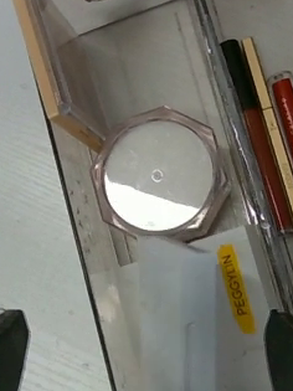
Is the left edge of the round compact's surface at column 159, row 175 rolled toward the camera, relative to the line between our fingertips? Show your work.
Normal (right, down, forward): x=-0.17, y=-0.17, z=-0.97
Line between the fingertips: x=1.00, y=-0.01, z=-0.01
Result: Nope

